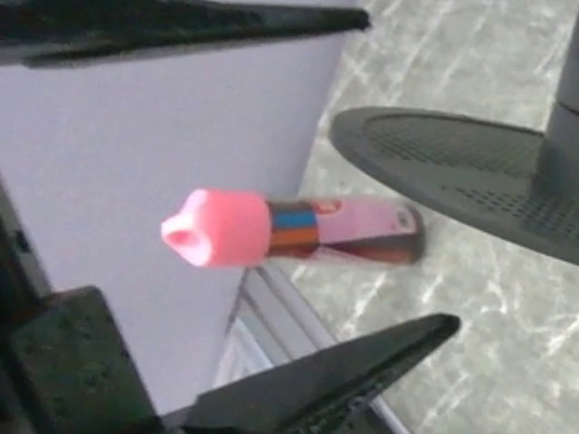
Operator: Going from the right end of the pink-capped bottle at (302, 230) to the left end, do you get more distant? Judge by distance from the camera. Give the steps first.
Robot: Ends: left (162, 227); right (424, 232)
Axis, right to left (right, down, forward): [-0.91, -0.03, -0.41]
Result: no
